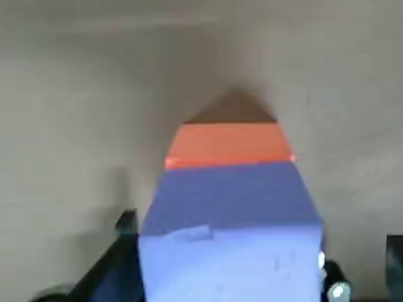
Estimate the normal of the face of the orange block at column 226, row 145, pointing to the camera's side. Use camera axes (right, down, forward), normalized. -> [-0.03, -0.96, -0.29]
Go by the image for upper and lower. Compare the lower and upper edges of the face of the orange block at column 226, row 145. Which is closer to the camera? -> lower
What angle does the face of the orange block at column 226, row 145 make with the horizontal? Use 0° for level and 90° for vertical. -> 89 degrees
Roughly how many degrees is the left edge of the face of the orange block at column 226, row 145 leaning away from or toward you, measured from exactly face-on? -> away by 3 degrees
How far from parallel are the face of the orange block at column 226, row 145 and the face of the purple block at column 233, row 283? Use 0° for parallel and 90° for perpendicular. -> 89 degrees
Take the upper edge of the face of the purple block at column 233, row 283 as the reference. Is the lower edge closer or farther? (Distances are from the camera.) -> farther
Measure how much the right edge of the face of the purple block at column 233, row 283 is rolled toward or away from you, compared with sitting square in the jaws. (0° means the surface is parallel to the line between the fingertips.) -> away by 8 degrees
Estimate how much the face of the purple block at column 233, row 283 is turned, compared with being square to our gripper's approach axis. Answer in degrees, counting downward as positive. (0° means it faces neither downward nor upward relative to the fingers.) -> 2
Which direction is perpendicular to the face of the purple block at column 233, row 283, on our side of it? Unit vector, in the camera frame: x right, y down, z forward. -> [-0.07, 0.27, -0.96]
